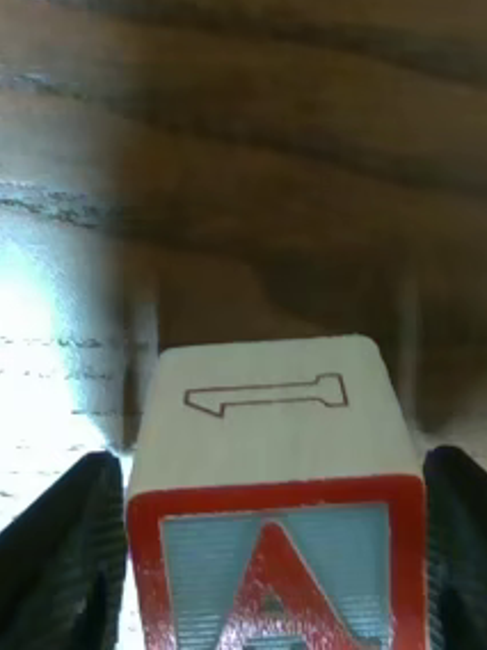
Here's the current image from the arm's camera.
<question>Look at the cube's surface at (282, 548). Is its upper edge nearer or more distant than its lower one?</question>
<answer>Nearer</answer>
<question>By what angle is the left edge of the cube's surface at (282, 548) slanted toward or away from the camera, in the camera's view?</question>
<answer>Toward the camera by 4 degrees</answer>
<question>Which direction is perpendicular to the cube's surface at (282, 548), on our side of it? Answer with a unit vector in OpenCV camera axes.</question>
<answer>[0.01, 0.37, -0.93]</answer>
